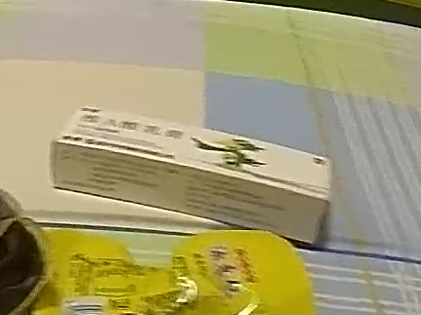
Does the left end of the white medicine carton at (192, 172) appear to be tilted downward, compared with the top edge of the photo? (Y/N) N
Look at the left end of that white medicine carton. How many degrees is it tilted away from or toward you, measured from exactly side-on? Away from me by 5°
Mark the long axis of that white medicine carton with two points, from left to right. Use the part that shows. (50, 144) and (332, 209)
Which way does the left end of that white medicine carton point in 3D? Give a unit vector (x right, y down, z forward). x=-0.97, y=-0.23, z=0.07
